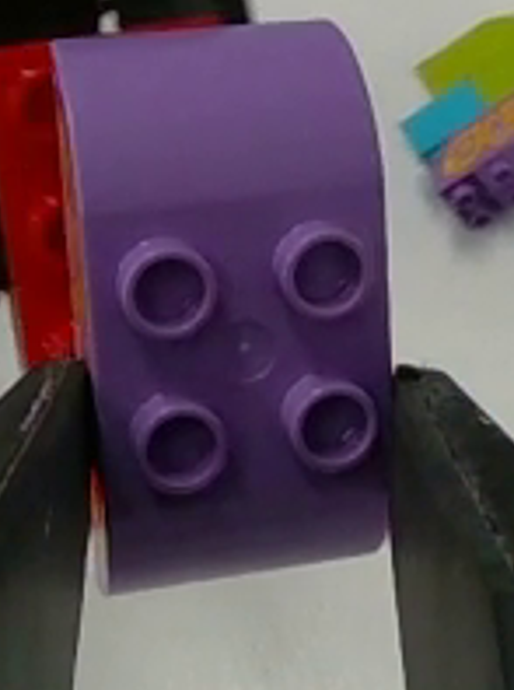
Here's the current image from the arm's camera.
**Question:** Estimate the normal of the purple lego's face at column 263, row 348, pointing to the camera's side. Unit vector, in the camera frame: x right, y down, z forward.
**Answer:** (0.17, 0.17, -0.97)

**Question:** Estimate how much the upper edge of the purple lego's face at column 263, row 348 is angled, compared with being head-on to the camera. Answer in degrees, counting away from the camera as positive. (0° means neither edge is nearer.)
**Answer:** -10

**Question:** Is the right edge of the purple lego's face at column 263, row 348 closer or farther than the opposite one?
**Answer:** Farther

